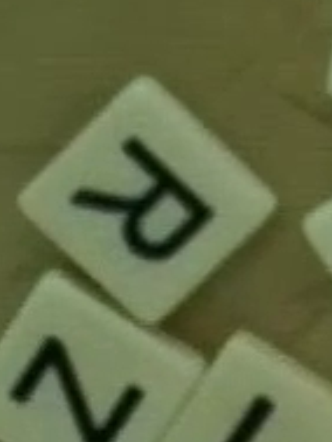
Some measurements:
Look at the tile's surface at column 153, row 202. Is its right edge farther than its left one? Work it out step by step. Normal (right, down, forward): (-0.26, 0.27, -0.93)
Result: No.
